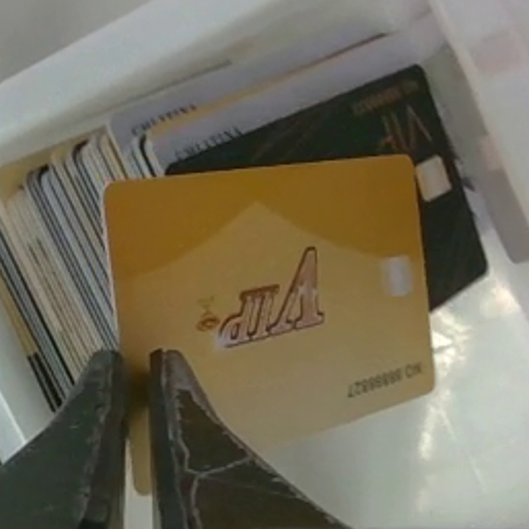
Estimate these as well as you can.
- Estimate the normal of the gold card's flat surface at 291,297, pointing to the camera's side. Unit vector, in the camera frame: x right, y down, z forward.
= [0.46, 0.04, -0.89]
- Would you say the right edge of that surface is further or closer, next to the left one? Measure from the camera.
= further
